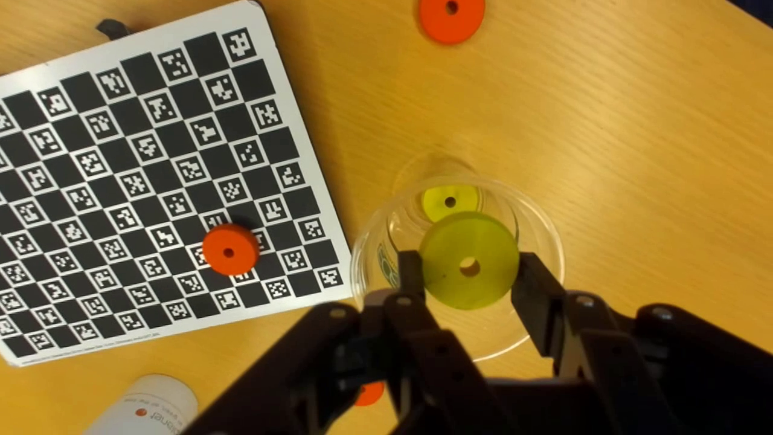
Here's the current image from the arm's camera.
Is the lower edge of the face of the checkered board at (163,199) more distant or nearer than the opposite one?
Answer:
more distant
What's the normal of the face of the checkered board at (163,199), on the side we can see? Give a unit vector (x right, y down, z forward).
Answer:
[-0.03, 0.44, -0.90]
